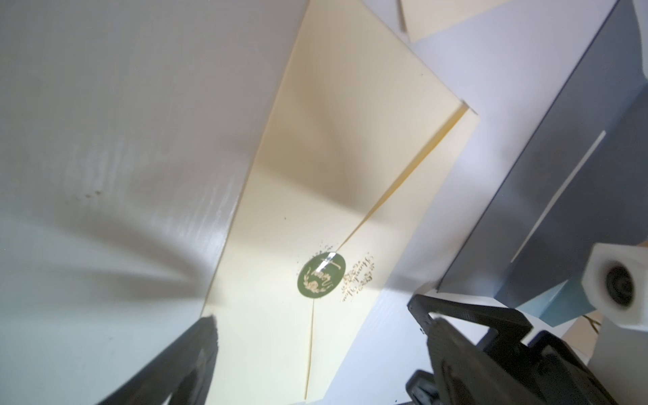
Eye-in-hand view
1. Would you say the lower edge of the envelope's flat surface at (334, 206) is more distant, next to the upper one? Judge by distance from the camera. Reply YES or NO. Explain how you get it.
Normal (right, down, forward): x=0.38, y=0.42, z=-0.83
Result: YES
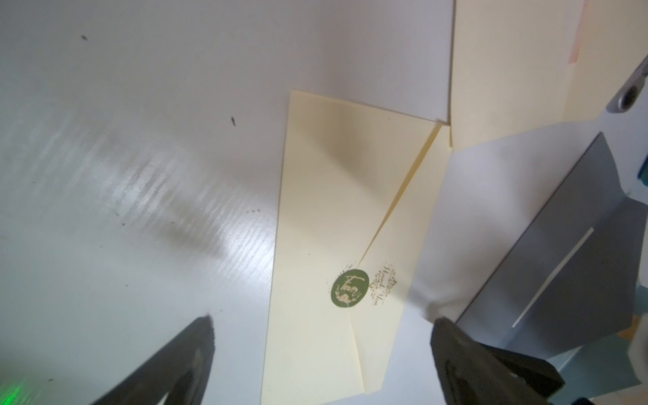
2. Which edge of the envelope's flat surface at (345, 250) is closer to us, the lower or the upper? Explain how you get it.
Normal (right, down, forward): x=0.30, y=0.33, z=-0.90
Result: The upper edge.
